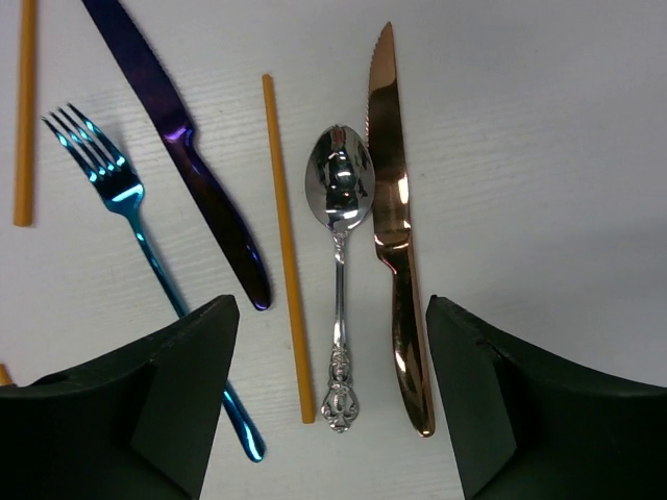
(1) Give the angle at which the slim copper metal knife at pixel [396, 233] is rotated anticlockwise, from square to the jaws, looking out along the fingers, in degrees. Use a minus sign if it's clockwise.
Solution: 9
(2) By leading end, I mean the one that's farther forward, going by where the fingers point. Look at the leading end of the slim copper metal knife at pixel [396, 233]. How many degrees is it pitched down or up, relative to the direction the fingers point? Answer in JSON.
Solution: {"direction": "up", "degrees": 47}
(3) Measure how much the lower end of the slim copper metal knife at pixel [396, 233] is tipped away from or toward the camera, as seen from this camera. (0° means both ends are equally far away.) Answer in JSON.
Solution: {"direction": "away", "degrees": 6}
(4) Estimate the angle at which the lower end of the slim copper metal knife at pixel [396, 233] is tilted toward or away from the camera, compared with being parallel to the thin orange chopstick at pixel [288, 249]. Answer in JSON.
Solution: {"direction": "none", "degrees": 0}
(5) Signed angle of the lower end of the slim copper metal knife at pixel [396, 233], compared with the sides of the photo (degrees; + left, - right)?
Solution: -6
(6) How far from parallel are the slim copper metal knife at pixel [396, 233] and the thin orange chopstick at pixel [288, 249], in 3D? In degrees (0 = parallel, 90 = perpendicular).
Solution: 0°
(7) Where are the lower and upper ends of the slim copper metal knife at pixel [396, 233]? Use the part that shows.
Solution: [417, 437] and [374, 25]
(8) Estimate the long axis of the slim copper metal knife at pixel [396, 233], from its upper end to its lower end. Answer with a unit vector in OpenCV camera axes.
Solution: x=0.12, y=0.99, z=0.11
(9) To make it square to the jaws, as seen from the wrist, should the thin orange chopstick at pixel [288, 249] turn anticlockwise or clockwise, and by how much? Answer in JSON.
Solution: {"turn": "clockwise", "degrees": 8}
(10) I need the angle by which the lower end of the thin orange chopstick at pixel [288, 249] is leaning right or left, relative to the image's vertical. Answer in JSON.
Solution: {"direction": "right", "degrees": 7}
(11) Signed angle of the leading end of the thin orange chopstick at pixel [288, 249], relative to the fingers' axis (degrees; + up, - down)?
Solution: 47
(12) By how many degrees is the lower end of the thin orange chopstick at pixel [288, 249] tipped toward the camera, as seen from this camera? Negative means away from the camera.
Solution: -7
